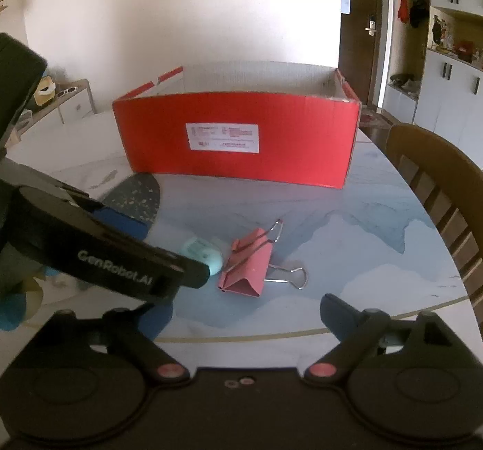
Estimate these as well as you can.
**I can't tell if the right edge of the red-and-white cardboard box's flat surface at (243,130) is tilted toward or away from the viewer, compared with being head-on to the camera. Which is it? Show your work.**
Normal (right, down, forward): (-0.22, 0.74, -0.63)
Result: Toward the viewer.

